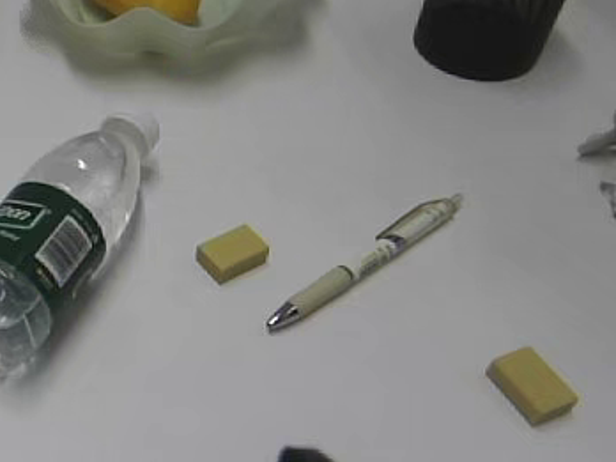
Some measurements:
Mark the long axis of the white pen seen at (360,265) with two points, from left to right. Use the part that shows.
(268,331) and (459,195)
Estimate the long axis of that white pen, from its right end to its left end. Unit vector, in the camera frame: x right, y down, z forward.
[-0.64, 0.45, -0.62]
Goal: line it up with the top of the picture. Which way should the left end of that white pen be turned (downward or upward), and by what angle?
Turn it upward by 35°.
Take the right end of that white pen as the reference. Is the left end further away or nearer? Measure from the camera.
Nearer.
